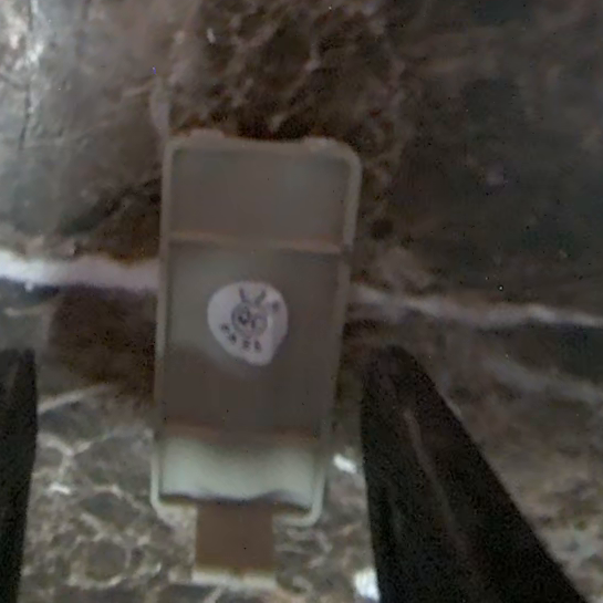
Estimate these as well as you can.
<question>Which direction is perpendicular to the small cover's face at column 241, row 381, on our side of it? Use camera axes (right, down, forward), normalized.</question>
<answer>(0.06, 0.56, -0.82)</answer>
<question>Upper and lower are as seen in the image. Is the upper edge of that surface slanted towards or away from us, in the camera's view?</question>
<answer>towards us</answer>
